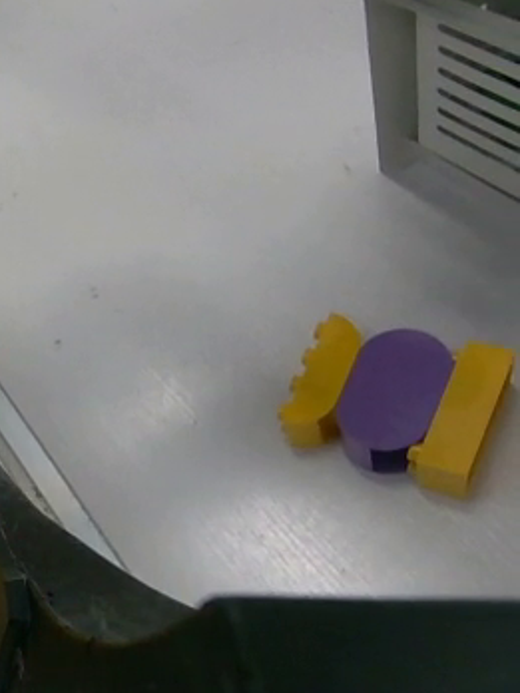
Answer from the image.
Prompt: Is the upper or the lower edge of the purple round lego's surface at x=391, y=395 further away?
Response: Upper

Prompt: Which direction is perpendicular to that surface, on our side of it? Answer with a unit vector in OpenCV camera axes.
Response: [-0.14, -0.47, -0.87]

